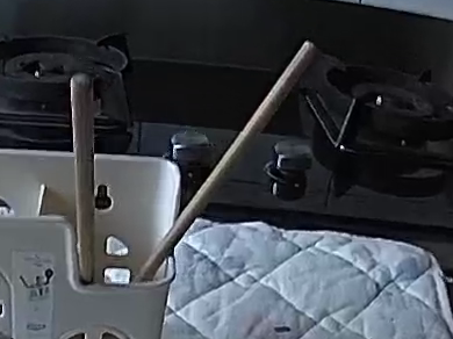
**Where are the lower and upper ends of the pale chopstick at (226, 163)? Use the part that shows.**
(137, 282) and (312, 44)

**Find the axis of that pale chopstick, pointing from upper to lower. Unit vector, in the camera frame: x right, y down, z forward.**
[-0.60, 0.79, 0.08]

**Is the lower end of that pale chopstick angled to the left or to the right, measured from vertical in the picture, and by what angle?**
36° to the left

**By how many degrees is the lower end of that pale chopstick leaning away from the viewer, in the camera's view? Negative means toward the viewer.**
4

